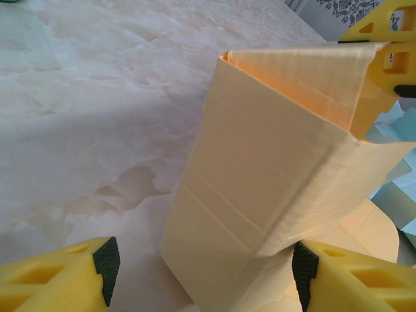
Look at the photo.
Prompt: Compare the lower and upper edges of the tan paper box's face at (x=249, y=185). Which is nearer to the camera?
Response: upper

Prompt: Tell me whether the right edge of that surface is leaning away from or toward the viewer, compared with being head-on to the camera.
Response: toward

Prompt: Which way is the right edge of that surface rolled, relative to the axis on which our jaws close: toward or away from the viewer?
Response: toward

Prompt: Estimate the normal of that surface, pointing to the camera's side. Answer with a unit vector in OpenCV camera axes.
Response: [-0.68, 0.21, -0.70]

